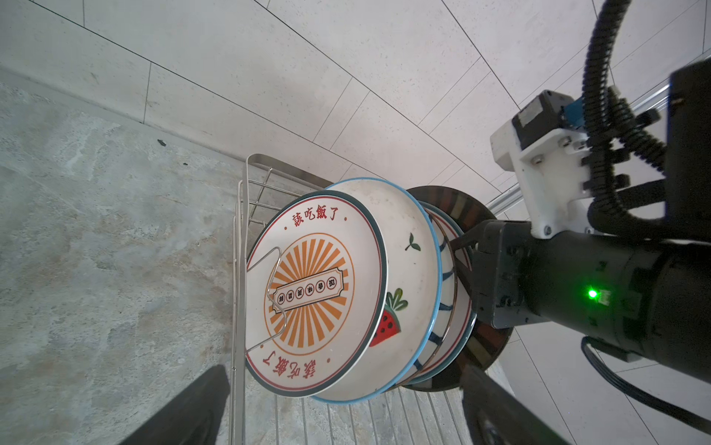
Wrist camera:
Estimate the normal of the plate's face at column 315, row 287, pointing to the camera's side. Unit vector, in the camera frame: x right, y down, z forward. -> (-0.49, -0.40, -0.78)
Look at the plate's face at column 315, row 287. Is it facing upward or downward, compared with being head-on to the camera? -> Up
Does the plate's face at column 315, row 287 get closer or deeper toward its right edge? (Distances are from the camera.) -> Closer
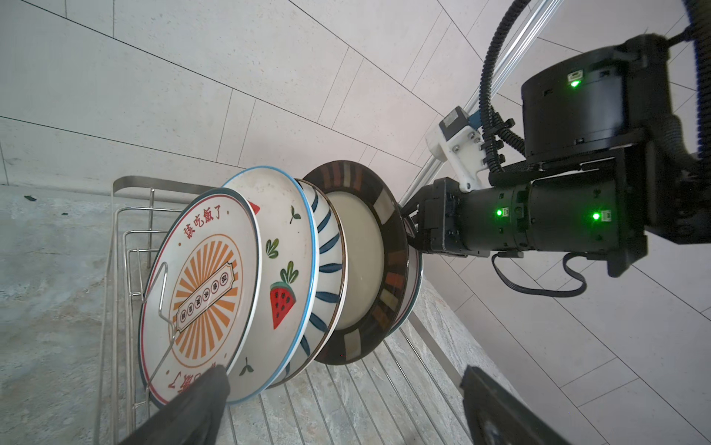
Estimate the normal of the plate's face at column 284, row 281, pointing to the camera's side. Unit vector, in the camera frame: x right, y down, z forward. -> (-0.54, -0.29, -0.79)
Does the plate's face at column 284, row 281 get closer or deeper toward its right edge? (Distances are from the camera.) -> Closer
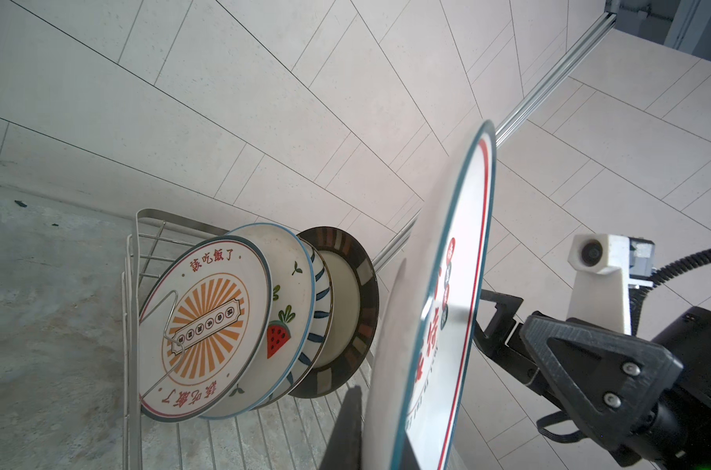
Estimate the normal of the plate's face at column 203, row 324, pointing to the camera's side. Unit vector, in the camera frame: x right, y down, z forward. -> (-0.31, -0.48, -0.82)
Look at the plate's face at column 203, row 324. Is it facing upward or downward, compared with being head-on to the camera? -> Up
